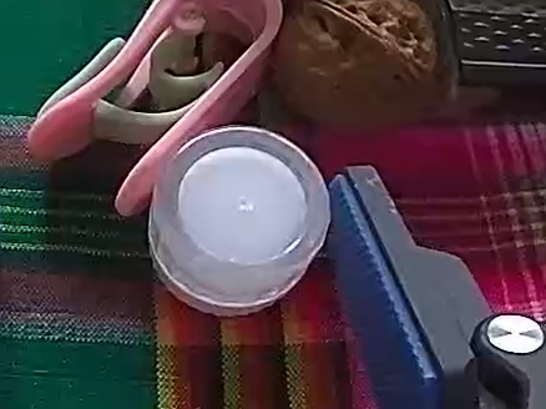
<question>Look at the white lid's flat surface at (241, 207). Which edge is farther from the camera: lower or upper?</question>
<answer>Upper</answer>
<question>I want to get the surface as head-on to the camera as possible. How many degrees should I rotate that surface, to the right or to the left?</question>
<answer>Turn it 9° left</answer>
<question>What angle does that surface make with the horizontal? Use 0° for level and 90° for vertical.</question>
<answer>7°</answer>
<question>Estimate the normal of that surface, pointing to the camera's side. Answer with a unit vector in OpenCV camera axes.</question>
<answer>[0.19, -0.29, -0.94]</answer>
